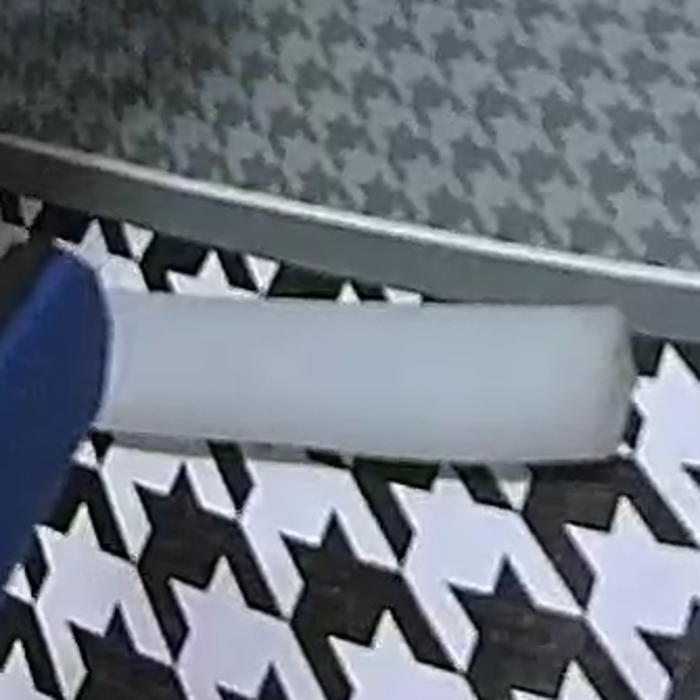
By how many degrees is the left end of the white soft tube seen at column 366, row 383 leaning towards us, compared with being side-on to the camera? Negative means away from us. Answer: -24
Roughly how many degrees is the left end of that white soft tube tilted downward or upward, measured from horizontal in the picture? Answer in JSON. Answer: {"direction": "up", "degrees": 3}
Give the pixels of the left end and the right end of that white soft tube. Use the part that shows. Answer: column 101, row 360 and column 632, row 390
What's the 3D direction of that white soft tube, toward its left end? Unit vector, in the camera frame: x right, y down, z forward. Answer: [-0.92, -0.03, 0.40]
